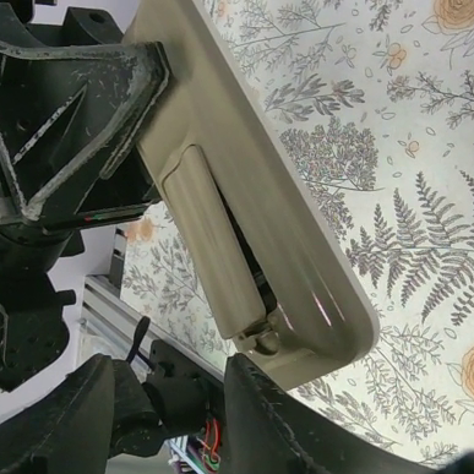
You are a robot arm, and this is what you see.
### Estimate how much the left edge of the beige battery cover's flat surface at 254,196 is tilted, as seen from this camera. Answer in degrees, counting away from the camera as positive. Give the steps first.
Normal (right, down, forward): (-0.40, -0.06, -0.91)
Result: 22

